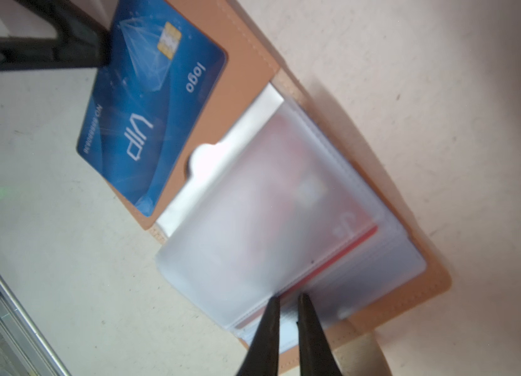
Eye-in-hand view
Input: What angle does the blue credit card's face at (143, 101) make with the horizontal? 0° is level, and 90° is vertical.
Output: 3°.
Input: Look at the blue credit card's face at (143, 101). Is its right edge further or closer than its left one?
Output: Closer.
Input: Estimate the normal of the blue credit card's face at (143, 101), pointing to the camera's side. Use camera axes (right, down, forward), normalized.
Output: x=-0.36, y=0.22, z=-0.91
